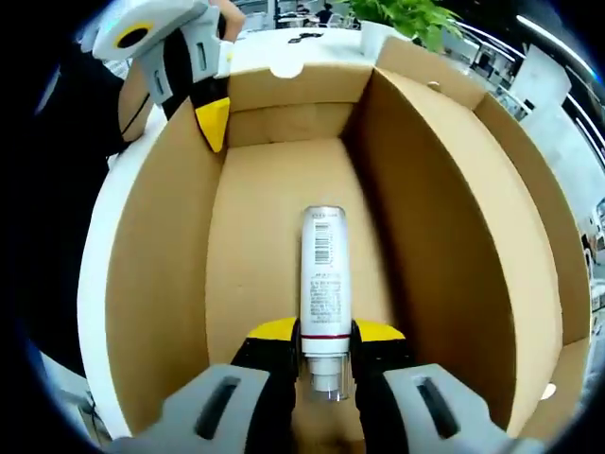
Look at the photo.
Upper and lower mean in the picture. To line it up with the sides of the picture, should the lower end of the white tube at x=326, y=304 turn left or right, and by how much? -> Turn it left by 1 degree.
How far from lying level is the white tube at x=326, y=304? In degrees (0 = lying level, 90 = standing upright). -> 6 degrees.
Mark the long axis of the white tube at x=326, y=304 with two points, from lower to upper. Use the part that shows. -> x=327, y=400 and x=324, y=207
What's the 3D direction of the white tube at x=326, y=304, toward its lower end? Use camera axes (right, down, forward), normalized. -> x=-0.01, y=0.93, z=-0.36
